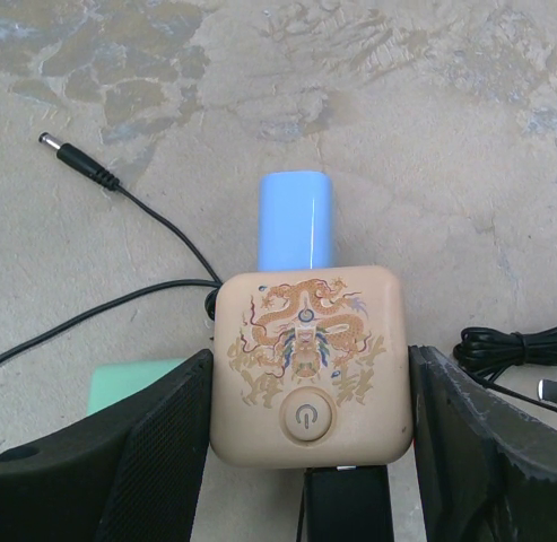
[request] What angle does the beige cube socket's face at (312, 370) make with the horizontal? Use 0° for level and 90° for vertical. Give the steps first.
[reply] Normal (right, down, forward): (-0.18, -0.31, -0.93)
Up: (0.13, -0.29, -0.95)
Result: 18 degrees
